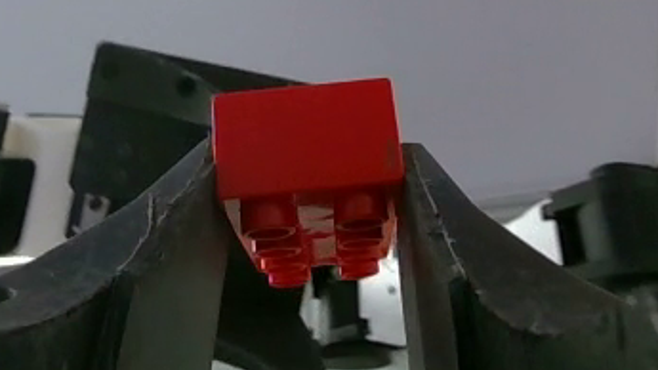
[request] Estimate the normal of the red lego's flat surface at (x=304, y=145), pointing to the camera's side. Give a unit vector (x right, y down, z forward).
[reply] x=-0.04, y=-0.27, z=-0.96
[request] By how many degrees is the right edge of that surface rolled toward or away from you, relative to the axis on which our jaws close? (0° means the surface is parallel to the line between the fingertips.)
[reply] toward by 1°
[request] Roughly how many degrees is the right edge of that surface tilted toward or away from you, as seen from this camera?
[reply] toward by 4°
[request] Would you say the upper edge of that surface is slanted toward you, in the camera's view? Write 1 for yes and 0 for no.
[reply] 0
